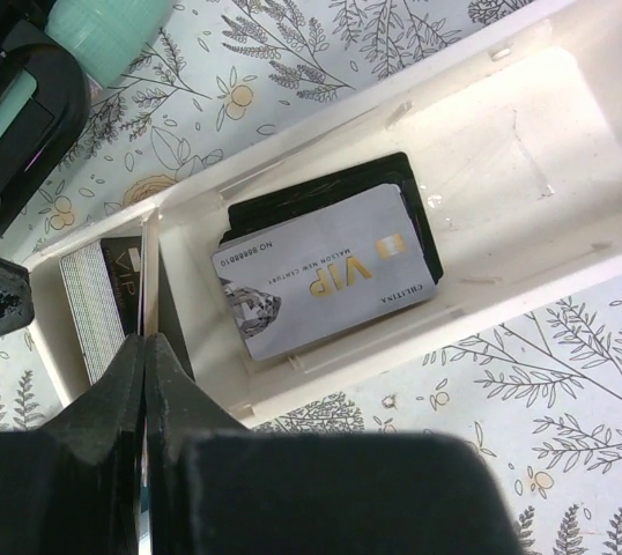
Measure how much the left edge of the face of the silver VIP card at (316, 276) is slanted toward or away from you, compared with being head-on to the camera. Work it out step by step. Normal (right, down, forward): [0.13, 0.01, -0.99]
Result: 8° toward
